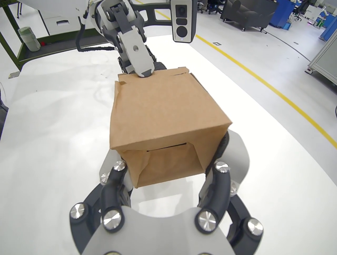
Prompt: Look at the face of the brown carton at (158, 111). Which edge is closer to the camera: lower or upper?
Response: the lower edge

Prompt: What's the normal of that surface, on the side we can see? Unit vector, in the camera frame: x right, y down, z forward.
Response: x=-0.07, y=-0.67, z=-0.74

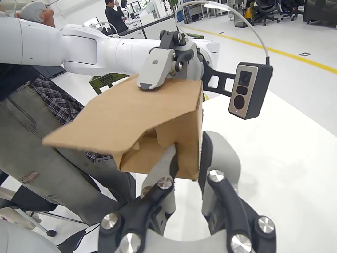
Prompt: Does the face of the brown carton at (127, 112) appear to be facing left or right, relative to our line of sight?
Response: left

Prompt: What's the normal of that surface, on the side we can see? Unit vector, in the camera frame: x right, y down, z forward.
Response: x=-0.08, y=-0.80, z=-0.59

